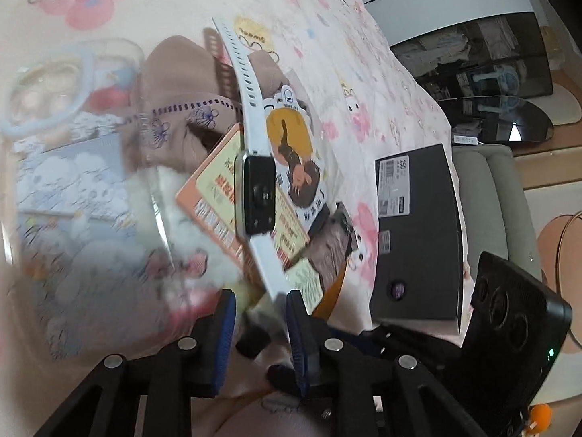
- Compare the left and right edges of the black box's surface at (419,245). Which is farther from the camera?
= Left
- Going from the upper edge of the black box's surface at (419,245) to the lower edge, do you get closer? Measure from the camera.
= Yep
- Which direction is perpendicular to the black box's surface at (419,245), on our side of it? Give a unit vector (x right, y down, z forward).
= [-0.59, -0.45, -0.67]
